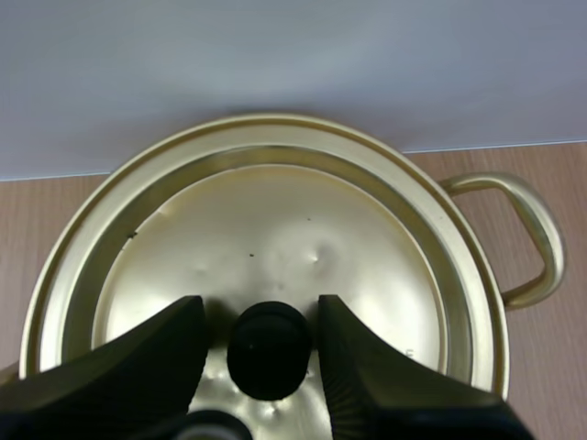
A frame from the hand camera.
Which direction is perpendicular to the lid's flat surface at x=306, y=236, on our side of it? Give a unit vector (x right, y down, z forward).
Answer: x=0.00, y=-0.15, z=-0.99
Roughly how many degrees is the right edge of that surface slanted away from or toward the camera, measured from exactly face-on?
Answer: Away by 2 degrees.
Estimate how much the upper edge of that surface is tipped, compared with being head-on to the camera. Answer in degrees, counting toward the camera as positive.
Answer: -6
